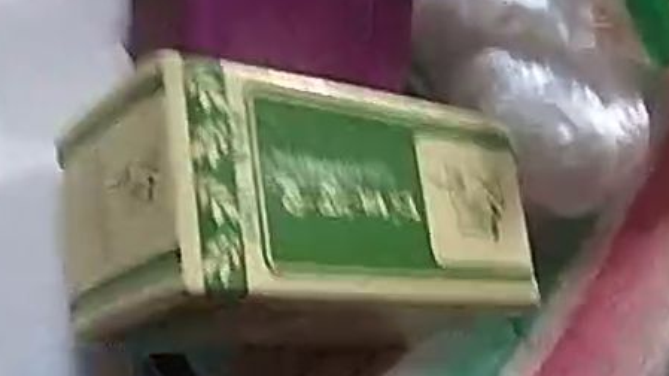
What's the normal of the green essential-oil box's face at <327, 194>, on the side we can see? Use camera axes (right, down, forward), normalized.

x=0.64, y=-0.30, z=-0.70

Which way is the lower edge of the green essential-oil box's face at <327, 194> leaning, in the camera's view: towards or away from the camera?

Towards.

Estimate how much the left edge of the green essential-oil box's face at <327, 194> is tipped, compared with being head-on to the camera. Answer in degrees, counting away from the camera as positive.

-42

